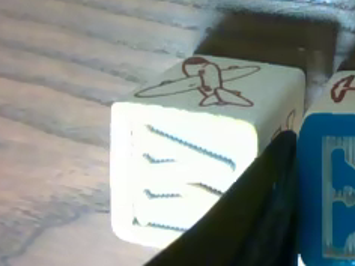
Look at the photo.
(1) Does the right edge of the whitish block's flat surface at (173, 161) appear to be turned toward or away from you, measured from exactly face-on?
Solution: Toward
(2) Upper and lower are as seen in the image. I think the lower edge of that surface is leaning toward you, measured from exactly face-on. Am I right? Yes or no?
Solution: No
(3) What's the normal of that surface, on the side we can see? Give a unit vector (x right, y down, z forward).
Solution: (-0.50, 0.33, -0.80)
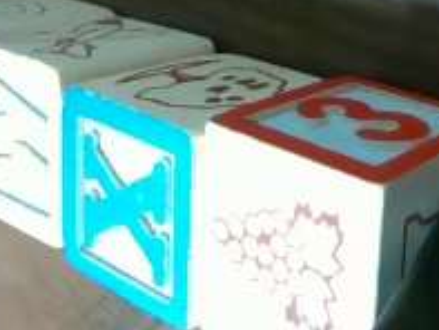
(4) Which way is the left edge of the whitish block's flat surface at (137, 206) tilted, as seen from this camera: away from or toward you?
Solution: Away
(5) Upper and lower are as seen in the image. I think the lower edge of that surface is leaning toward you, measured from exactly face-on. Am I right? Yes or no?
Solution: No
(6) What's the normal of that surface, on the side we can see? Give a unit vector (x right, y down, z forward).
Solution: (-0.74, 0.27, -0.62)
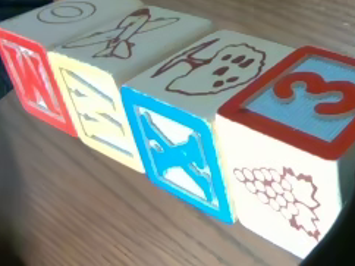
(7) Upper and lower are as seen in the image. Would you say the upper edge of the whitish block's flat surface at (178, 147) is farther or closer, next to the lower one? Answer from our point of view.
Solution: Closer
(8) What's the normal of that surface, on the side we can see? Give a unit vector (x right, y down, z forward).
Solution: (-0.74, 0.50, -0.45)
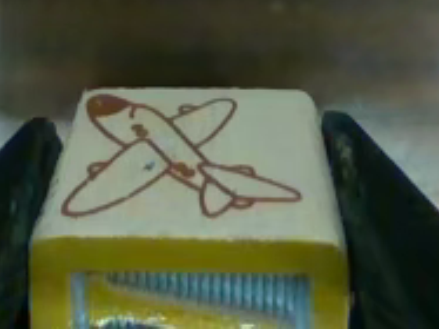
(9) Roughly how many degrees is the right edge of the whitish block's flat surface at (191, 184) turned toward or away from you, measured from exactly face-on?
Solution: 2 degrees toward
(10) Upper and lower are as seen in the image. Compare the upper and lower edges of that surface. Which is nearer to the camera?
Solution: Lower
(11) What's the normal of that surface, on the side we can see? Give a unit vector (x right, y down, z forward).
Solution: (-0.01, -0.83, -0.56)
